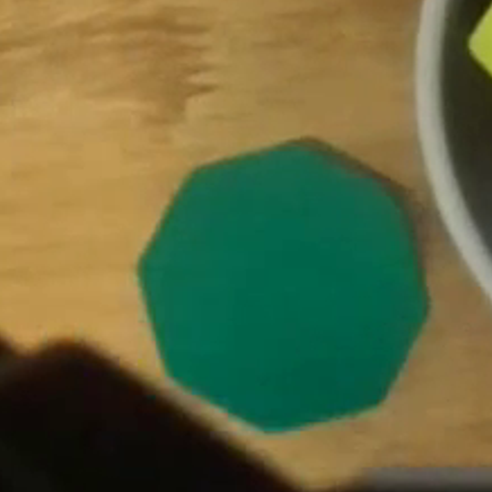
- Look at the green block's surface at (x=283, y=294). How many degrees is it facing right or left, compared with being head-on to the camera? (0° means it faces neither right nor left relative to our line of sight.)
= Left by 4 degrees
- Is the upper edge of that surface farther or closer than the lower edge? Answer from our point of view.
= Closer
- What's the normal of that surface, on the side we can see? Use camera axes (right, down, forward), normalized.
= (-0.09, 0.14, -0.99)
